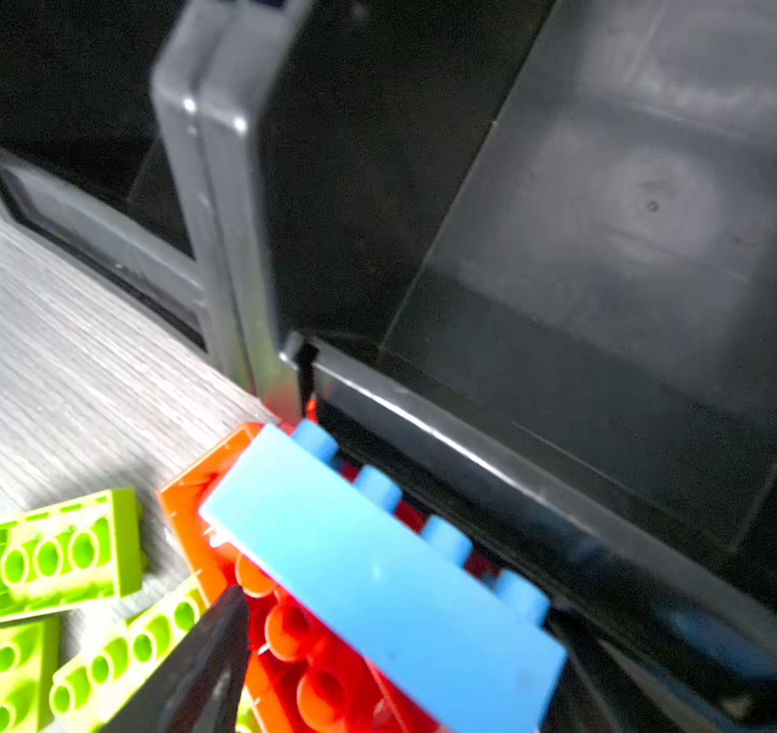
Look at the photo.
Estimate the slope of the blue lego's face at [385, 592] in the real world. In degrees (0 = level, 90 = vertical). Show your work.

Normal (right, down, forward): [-0.01, -0.41, -0.91]
Up: [-0.30, -0.14, -0.94]
Result: 23°.

